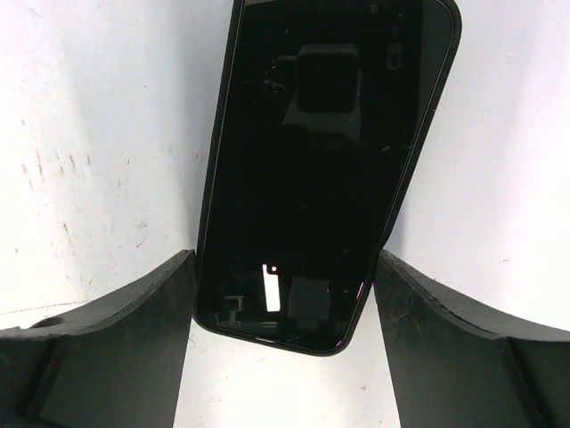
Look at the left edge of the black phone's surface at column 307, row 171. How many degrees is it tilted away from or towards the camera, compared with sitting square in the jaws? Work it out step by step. Normal (right, down, forward): [-0.08, 0.31, -0.95]
Line between the fingertips: [1.00, -0.01, -0.02]
Result: Away by 4 degrees.
